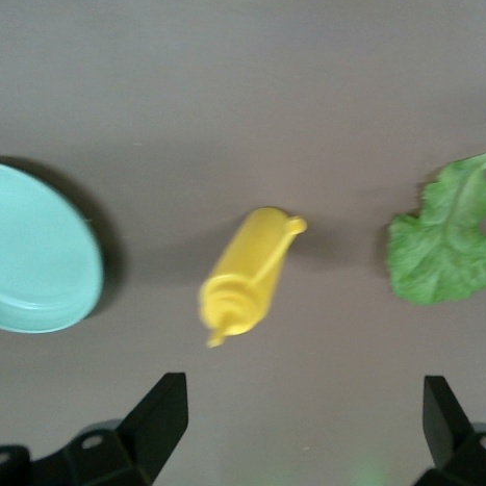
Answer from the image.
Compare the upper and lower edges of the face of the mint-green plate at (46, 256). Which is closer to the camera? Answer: the upper edge
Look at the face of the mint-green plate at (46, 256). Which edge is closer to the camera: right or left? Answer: the right edge
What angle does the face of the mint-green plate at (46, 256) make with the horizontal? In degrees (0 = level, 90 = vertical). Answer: 1°
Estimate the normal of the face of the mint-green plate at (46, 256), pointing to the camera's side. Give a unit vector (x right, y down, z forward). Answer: x=-0.25, y=0.44, z=-0.86
